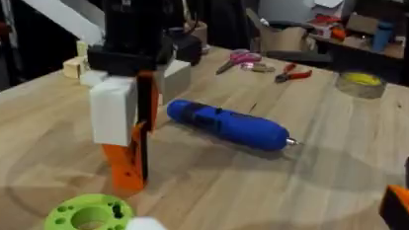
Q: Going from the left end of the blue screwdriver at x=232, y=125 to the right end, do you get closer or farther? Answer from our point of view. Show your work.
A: Ends: right x=297, y=144; left x=167, y=106
Axis, left to right (right, down, forward): (0.86, 0.25, -0.44)
Result: Closer.
